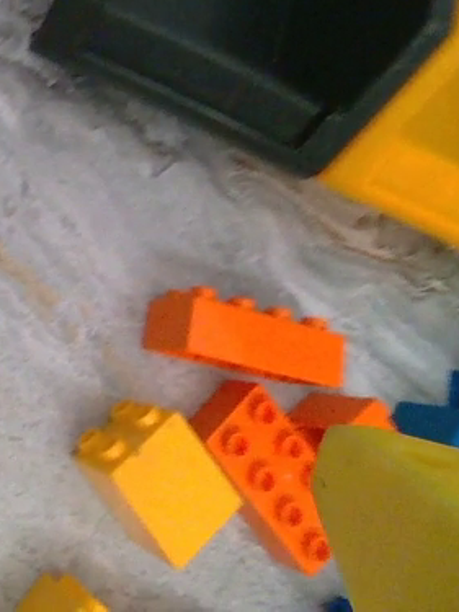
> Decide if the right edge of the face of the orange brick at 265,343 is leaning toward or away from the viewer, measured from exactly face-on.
Away
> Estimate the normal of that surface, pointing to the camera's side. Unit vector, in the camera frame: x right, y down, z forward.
(0.57, -0.06, -0.82)
